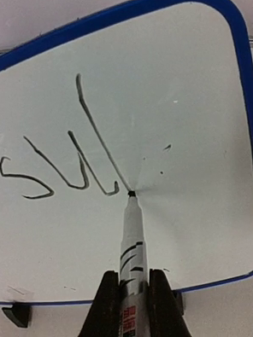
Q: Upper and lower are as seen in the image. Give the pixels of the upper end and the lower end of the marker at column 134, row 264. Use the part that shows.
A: column 133, row 191 and column 134, row 336
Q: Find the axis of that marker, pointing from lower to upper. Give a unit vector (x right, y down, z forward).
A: [0.02, -0.38, 0.92]
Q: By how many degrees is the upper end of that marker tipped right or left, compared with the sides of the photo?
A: 0°
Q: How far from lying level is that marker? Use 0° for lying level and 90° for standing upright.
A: 33°
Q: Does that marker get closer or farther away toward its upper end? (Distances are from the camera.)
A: Farther away
